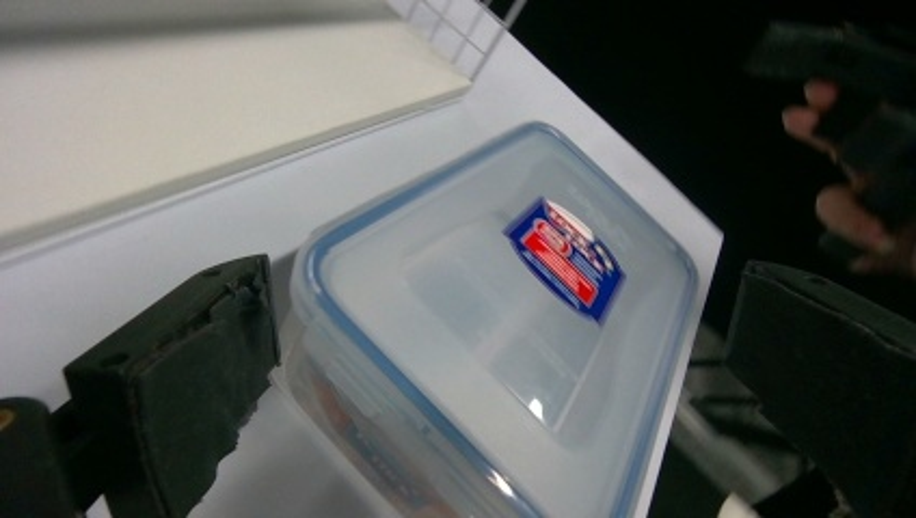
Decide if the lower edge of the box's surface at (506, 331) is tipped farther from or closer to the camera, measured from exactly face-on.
Closer
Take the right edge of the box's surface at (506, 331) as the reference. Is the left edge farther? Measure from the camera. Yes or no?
No
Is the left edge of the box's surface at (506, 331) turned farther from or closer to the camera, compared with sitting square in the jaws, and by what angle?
Closer by 29°
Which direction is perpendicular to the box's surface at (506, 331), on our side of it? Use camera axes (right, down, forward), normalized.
(0.48, -0.56, -0.67)
